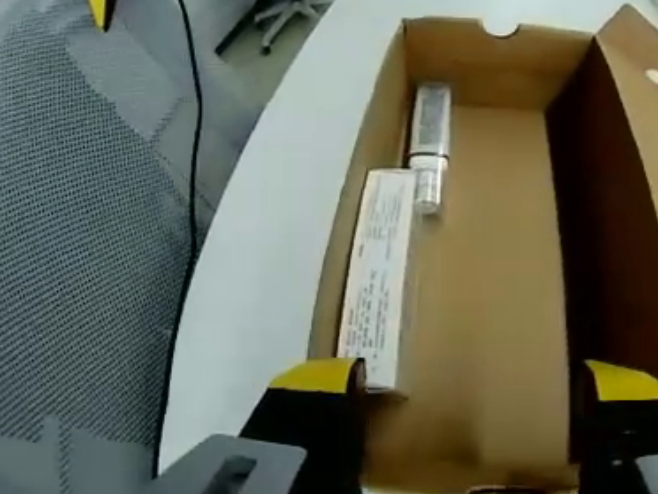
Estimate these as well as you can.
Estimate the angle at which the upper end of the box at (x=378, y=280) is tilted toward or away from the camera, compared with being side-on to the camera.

23° away from the camera.

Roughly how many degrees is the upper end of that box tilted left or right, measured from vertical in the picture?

5° right.

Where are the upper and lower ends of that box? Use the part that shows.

(x=390, y=168) and (x=371, y=392)

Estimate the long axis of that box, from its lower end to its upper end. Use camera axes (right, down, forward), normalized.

(0.17, -0.89, 0.42)

